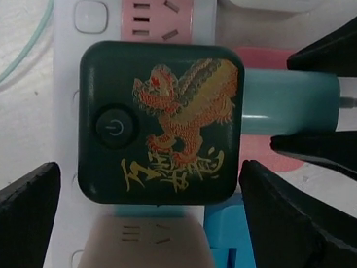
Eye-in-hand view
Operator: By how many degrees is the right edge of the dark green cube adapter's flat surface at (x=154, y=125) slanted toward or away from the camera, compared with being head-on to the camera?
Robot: 0 degrees
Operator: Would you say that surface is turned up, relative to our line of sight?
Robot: no
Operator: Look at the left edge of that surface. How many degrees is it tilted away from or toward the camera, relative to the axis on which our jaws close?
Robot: 2 degrees toward the camera
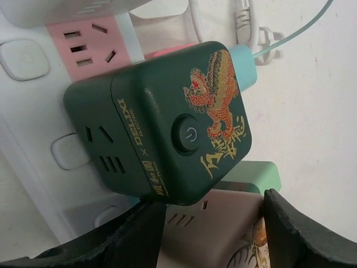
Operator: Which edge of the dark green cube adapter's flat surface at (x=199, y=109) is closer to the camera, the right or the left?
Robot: the left edge
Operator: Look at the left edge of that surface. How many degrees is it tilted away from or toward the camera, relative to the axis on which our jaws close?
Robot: 48 degrees toward the camera
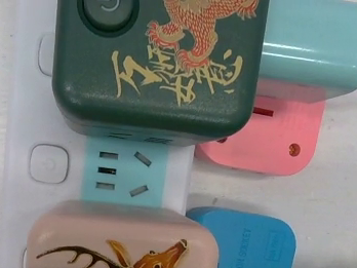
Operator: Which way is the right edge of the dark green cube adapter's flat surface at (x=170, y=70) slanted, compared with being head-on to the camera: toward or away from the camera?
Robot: away from the camera
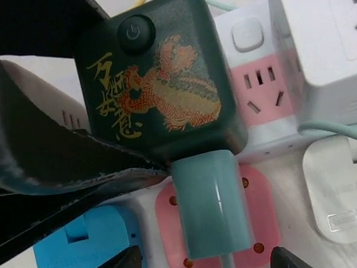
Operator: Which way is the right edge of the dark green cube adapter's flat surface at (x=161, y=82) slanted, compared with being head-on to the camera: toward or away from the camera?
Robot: toward the camera
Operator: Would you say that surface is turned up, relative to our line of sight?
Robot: yes
